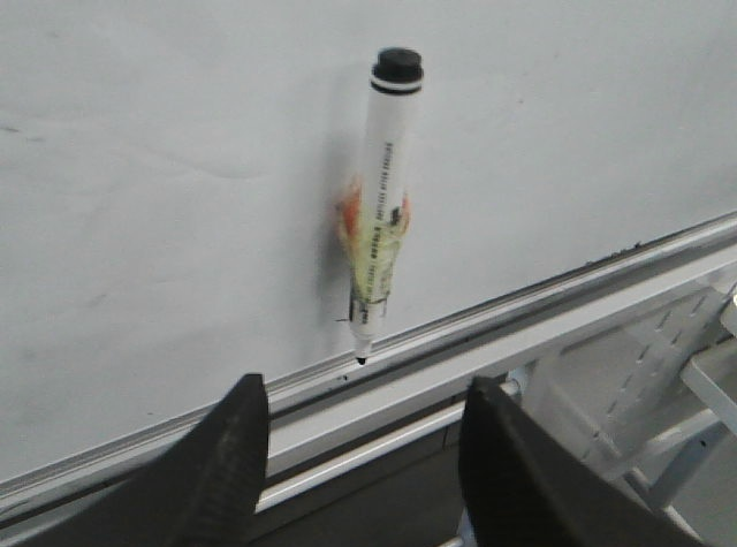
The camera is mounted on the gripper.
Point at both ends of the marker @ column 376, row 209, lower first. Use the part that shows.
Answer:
column 358, row 363 and column 395, row 47
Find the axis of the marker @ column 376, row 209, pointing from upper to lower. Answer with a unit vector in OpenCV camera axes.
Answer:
x=-0.09, y=0.76, z=0.65
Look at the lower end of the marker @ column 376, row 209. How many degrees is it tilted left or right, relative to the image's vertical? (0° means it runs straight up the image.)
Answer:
Left by 7 deg.
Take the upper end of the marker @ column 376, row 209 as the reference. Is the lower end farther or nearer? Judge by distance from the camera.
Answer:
Farther.
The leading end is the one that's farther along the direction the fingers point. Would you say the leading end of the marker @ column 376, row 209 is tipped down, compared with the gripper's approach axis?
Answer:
Yes.
